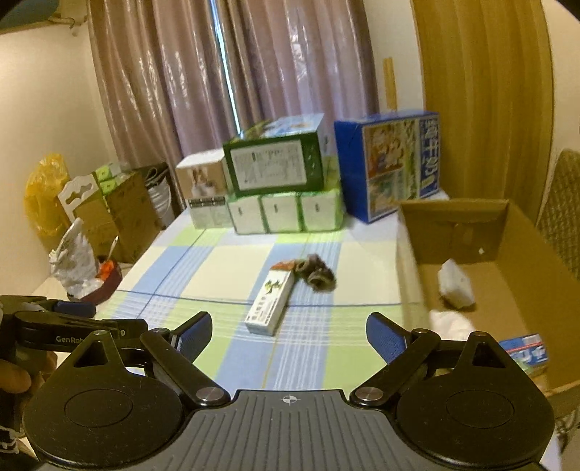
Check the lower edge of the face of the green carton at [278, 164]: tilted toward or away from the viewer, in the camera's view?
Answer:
away from the viewer
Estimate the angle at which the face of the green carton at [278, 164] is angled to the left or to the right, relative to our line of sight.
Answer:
13 deg to the left
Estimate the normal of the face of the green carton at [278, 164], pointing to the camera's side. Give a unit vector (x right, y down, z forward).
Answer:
(-0.18, 0.53, -0.83)
